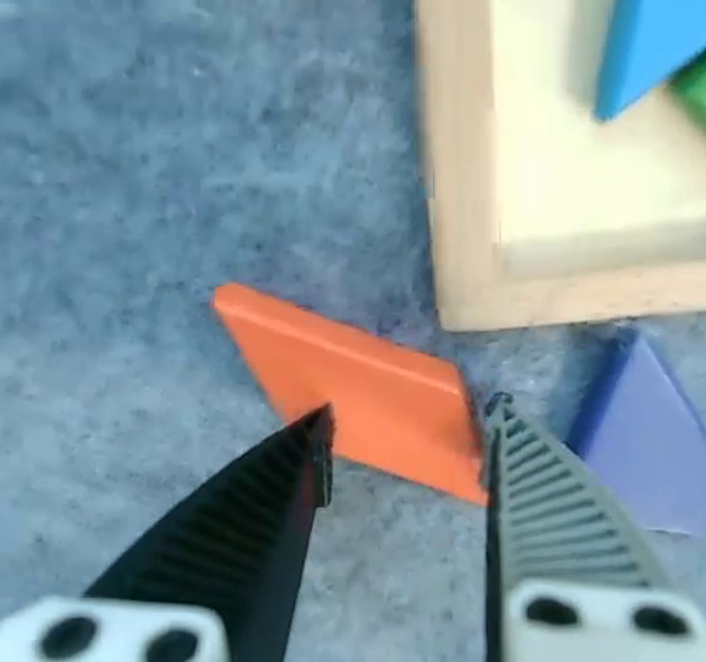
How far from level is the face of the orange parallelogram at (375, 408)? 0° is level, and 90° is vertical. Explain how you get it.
Normal (right, down, forward): x=-0.12, y=0.50, z=-0.86
Up: x=-0.07, y=0.50, z=-0.86
Result: 3 degrees
